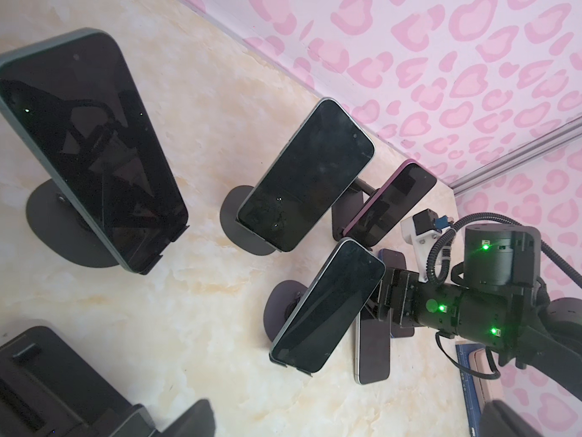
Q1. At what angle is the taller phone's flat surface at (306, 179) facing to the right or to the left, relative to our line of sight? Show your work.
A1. Normal (right, down, forward): (0.03, 0.44, -0.90)
Result: to the right by 4 degrees

